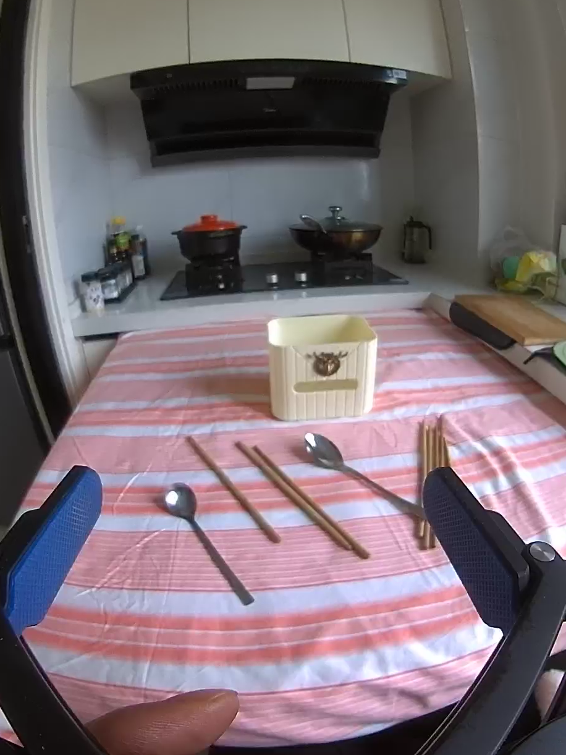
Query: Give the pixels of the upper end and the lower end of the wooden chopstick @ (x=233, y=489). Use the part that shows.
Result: (x=188, y=436) and (x=280, y=541)
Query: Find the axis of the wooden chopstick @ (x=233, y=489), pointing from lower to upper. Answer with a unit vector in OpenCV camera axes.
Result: [-0.58, -0.36, 0.73]
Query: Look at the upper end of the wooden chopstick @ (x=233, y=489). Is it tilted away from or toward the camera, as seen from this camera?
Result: away from the camera
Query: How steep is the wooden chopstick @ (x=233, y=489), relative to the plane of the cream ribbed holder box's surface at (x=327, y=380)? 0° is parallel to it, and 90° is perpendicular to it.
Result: 58°
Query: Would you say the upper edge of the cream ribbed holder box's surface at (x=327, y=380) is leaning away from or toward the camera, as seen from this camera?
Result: toward the camera
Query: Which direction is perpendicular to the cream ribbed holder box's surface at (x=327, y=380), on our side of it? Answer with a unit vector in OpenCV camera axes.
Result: [0.06, 0.45, -0.89]
